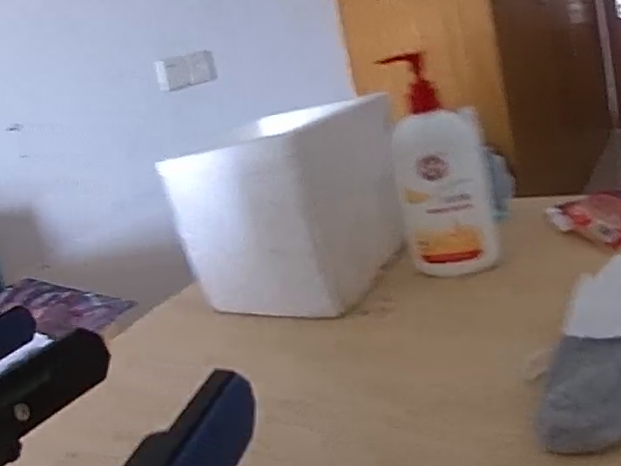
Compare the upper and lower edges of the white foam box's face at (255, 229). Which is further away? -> Lower
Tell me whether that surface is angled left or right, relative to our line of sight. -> Left
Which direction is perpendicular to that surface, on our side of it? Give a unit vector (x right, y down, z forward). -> [-0.53, 0.41, -0.74]
